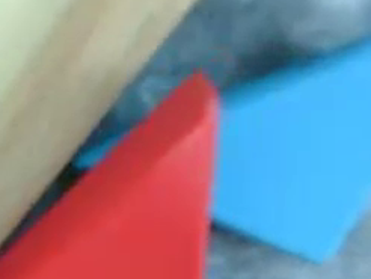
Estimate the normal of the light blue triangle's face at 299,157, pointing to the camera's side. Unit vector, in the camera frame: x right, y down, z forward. [0.30, 0.29, -0.91]
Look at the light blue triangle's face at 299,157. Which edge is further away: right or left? Right.
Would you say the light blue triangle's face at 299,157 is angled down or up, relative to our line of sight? Down.
